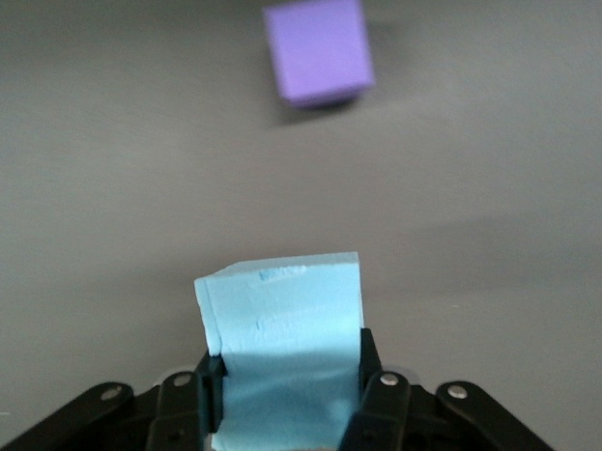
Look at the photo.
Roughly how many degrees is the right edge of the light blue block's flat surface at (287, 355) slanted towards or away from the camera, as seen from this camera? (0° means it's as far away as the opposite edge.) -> towards by 4°
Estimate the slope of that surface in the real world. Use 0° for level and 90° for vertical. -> 10°
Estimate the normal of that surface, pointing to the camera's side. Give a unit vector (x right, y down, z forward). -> [-0.04, 0.01, -1.00]
